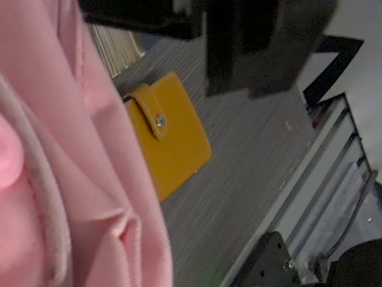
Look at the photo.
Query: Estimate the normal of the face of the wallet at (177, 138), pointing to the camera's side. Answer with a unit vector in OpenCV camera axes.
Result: (0.79, -0.33, -0.52)
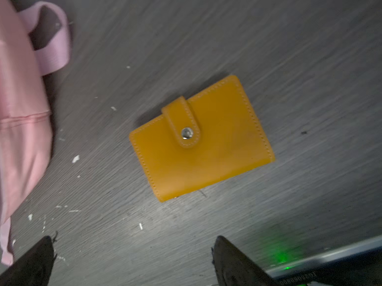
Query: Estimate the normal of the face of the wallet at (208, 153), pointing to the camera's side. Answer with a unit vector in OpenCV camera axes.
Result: (0.00, 0.14, -0.99)
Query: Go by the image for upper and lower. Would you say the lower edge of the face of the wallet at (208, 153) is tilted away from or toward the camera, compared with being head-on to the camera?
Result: Away.
